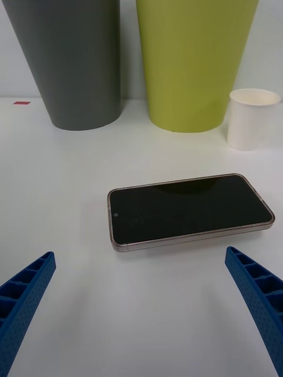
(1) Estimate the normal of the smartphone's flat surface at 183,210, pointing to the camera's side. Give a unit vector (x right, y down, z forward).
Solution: (-0.03, -0.74, -0.67)
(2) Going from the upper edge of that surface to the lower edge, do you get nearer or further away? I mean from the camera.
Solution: nearer
